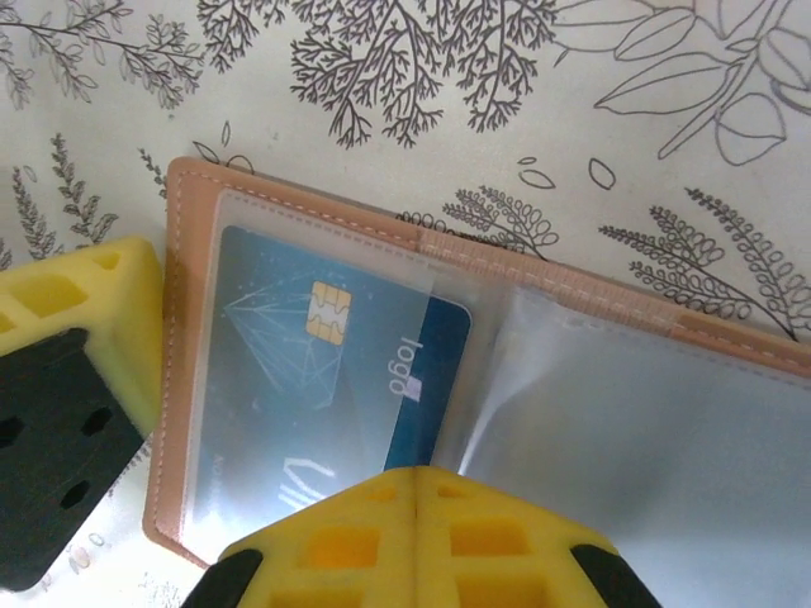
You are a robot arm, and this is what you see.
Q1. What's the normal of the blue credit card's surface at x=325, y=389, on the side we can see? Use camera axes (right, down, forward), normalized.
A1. (-0.36, 0.21, -0.91)

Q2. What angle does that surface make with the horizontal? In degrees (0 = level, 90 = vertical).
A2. 1°

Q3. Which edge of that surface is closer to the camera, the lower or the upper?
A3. The upper edge

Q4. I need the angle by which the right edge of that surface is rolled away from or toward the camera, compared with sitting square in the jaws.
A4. Toward the camera by 21°

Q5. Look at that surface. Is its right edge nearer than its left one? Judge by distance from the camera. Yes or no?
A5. Yes

